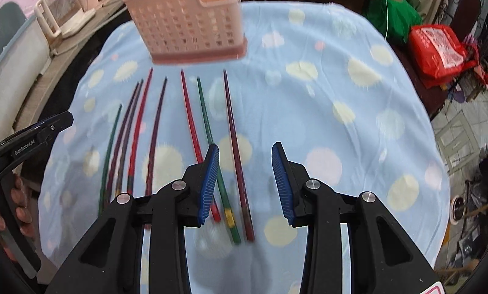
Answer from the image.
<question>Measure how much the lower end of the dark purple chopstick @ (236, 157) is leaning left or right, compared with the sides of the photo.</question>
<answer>Right by 9°.</answer>
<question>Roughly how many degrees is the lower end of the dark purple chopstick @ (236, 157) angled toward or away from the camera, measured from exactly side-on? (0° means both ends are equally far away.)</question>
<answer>Toward by 26°.</answer>
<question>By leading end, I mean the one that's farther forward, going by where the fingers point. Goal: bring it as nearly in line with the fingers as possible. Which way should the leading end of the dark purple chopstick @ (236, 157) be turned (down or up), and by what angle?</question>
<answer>Turn it down by 38°.</answer>
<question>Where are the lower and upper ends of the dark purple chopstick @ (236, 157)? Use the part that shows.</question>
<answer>(251, 242) and (224, 70)</answer>
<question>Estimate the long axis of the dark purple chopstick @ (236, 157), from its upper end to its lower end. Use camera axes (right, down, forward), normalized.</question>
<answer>(0.16, 0.91, -0.39)</answer>
